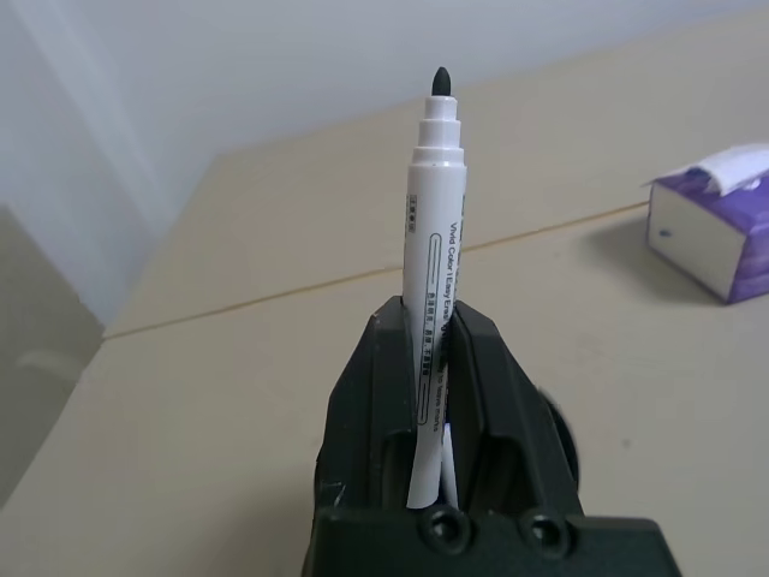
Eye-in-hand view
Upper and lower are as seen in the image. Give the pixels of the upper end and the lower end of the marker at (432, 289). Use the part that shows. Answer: (438, 67) and (425, 509)
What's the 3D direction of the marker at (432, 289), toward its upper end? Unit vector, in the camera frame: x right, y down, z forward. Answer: [0.00, -0.96, -0.26]
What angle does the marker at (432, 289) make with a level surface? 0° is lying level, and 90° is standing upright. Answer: 66°
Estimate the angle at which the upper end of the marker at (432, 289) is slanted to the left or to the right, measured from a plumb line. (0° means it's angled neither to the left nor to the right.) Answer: 14° to the right
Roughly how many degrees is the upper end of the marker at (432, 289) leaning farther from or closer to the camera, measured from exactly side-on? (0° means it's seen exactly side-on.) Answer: 19° closer to the camera
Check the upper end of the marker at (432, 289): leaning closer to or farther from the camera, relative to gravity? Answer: farther from the camera
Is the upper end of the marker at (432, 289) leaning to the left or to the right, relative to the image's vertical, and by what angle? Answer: 2° to the right
